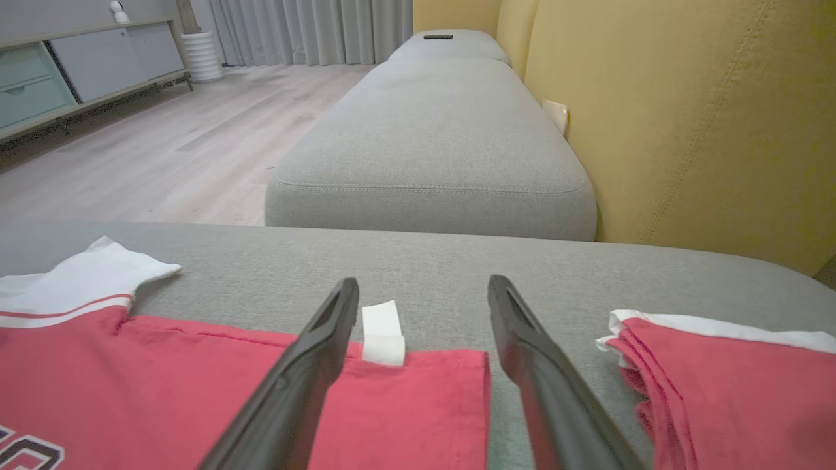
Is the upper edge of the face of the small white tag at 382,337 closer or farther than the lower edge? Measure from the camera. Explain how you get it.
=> Normal (right, down, forward): x=0.01, y=-0.89, z=-0.45
Result: farther
